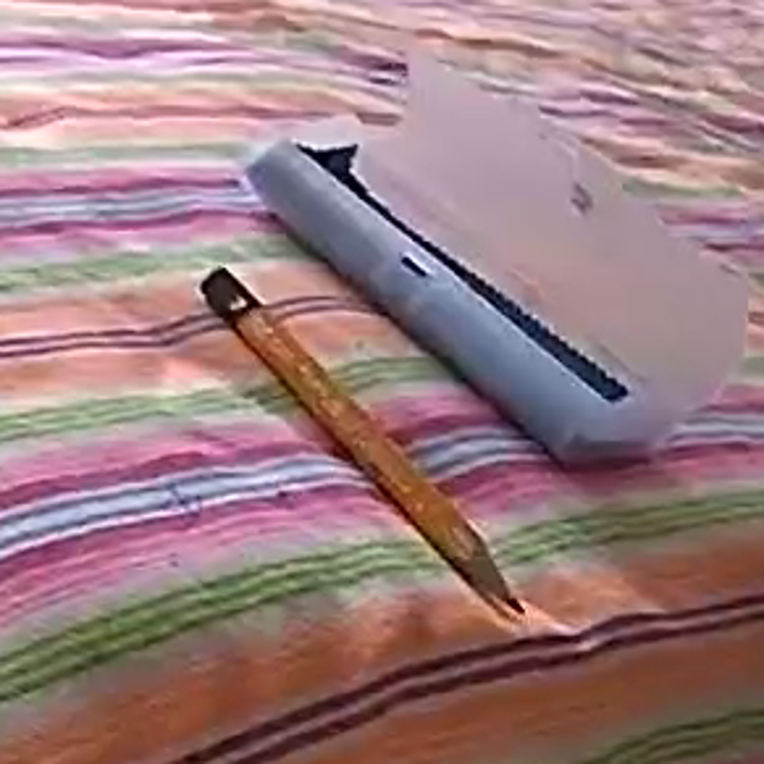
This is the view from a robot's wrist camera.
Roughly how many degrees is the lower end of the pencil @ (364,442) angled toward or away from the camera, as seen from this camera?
toward by 34°
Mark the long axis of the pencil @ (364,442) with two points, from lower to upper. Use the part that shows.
(520,611) and (204,277)
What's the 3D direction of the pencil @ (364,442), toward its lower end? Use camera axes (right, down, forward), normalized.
[0.57, 0.59, -0.57]
